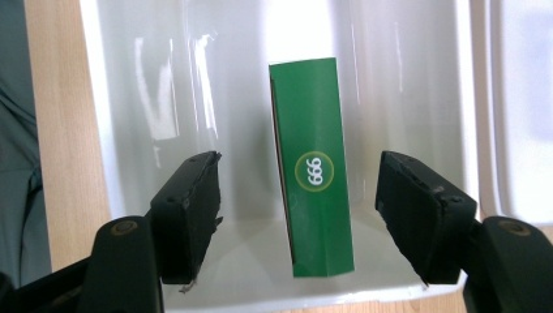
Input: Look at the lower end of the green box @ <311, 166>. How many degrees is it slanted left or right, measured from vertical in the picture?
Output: 4 deg right
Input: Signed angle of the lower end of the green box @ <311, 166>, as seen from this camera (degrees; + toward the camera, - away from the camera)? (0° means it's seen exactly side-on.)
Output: -7
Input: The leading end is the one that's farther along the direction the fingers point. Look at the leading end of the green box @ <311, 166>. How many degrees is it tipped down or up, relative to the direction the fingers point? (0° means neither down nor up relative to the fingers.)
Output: 75 deg up
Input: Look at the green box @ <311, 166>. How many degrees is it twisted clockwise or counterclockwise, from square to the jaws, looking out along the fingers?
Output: 5 deg counterclockwise
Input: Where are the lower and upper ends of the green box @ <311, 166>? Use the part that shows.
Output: <318, 276> and <303, 60>
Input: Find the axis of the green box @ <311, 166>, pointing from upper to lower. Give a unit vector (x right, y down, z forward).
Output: [0.08, 1.00, 0.06]
